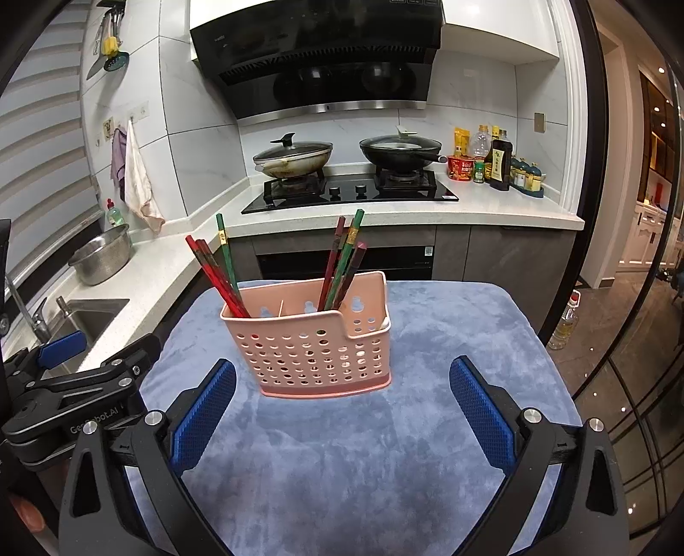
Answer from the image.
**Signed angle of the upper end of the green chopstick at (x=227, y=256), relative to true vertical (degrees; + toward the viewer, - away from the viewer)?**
-19

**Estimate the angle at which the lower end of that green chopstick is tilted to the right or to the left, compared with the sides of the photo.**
Right by 13 degrees.

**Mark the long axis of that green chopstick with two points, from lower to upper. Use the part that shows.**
(x=238, y=300) and (x=218, y=213)

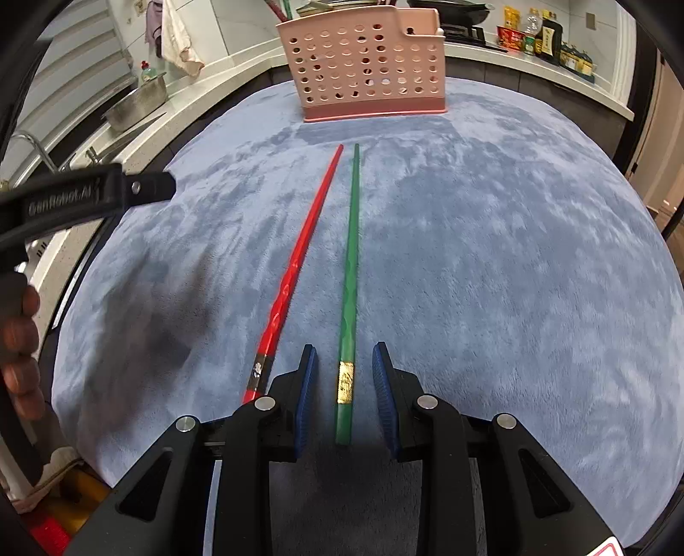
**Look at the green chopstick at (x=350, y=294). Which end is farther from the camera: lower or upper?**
Upper.

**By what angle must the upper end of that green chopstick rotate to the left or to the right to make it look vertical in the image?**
Turn it left by 3 degrees.

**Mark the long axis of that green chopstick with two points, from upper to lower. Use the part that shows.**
(x=356, y=143) and (x=342, y=445)

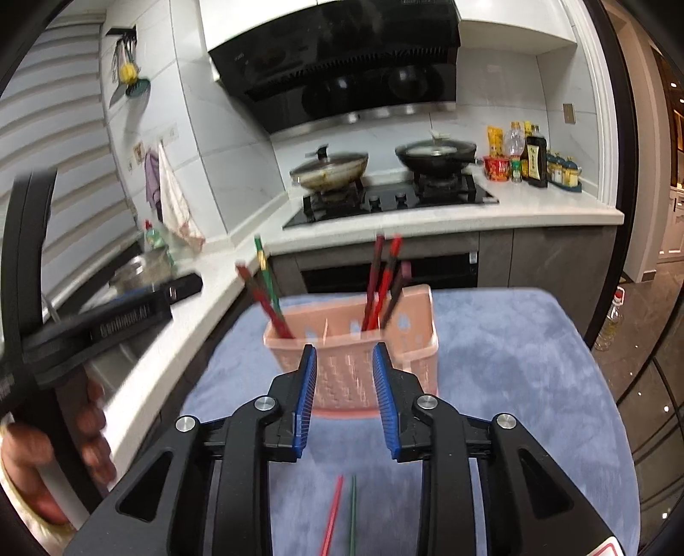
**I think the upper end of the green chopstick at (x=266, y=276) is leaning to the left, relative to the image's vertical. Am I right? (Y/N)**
Y

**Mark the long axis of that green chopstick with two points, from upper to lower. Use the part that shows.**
(x=255, y=235) and (x=279, y=316)

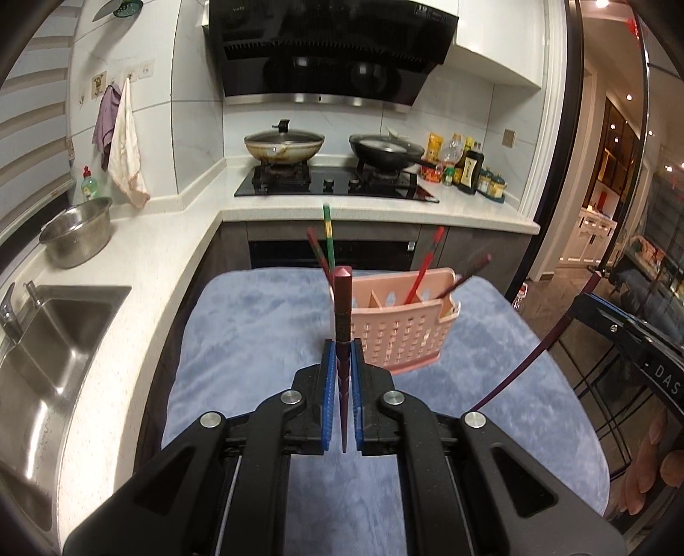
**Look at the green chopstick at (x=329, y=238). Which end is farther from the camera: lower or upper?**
Lower.

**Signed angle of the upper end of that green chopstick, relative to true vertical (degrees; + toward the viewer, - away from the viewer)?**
-18

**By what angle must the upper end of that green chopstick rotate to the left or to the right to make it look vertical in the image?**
Turn it right by 6 degrees.

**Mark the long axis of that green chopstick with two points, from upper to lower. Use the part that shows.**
(x=326, y=204) and (x=332, y=272)

